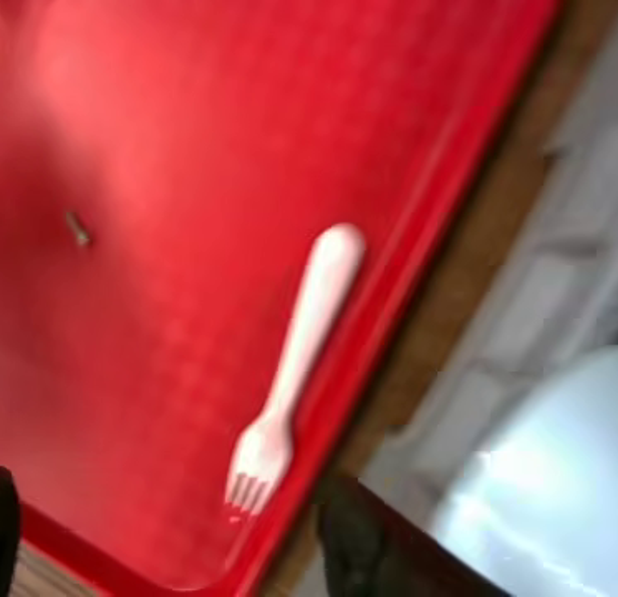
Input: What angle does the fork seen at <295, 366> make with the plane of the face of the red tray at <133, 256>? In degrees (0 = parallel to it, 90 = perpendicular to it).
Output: 1°
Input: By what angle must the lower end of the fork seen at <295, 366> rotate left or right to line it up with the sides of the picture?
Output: turn it 20° right
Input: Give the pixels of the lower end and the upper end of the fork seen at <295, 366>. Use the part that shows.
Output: <241, 511> and <346, 223>
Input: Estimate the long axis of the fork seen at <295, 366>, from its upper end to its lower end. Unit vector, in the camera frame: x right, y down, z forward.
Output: x=-0.33, y=0.94, z=0.01
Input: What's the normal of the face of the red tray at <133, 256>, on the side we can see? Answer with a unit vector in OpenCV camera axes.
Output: x=-0.02, y=0.02, z=-1.00
